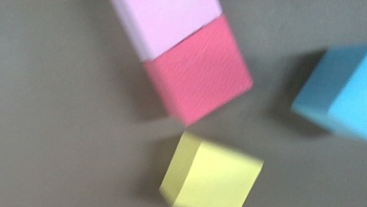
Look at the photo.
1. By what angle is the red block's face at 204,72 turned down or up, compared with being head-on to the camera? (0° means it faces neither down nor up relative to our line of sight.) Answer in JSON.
{"direction": "down", "degrees": 1}
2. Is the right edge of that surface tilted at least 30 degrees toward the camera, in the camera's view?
No.
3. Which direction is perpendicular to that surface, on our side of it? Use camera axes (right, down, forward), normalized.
[0.26, 0.08, -0.96]
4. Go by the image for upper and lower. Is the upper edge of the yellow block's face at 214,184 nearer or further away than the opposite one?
Nearer.
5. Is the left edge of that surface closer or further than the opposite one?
Closer.
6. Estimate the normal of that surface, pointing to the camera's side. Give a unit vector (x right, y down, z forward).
[0.26, 0.08, -0.96]
